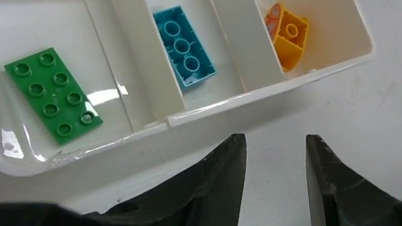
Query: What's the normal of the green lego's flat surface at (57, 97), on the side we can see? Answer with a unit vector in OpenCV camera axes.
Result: [0.31, -0.21, -0.93]
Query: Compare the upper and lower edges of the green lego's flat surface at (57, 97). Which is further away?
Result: upper
